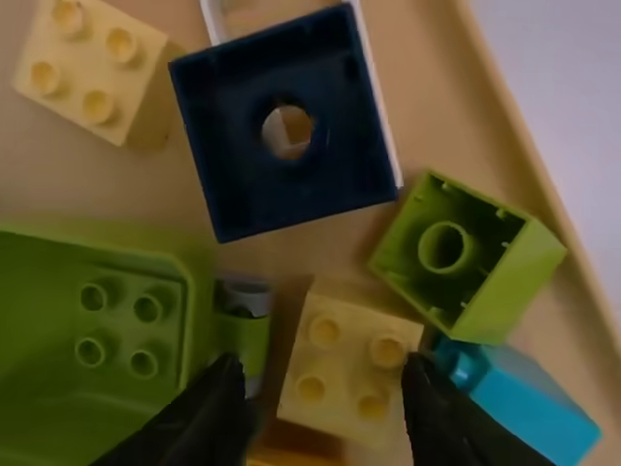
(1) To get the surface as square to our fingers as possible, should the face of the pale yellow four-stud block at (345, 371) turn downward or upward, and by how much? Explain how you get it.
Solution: Normal (right, down, forward): [-0.20, 0.11, -0.97]
Fingers: [0.02, -0.43, 0.90]
Result: turn it down by 19 degrees
